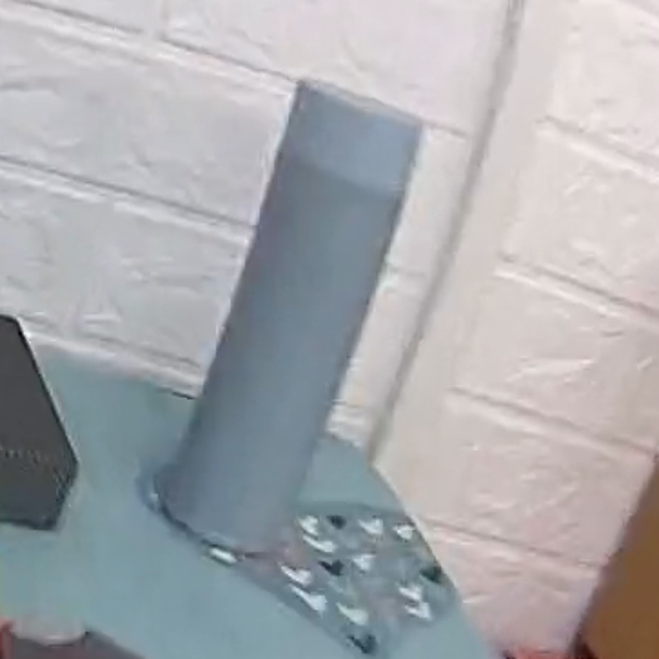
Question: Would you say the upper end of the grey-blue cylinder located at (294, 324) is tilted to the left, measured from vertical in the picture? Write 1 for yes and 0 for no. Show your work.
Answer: Ends: upper (355, 97); lower (215, 545)
Result: 0

